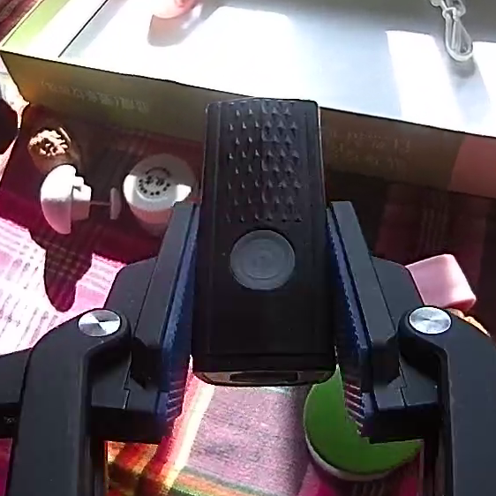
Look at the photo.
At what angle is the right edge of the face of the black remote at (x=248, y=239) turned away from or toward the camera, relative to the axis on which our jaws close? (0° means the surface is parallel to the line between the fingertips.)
3 degrees toward the camera.
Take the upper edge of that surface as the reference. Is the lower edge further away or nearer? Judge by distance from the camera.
Nearer.
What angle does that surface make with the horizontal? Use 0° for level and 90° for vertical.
10 degrees.
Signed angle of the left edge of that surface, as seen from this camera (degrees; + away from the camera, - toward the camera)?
4
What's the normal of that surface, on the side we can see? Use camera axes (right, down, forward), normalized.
(-0.06, -0.32, -0.94)
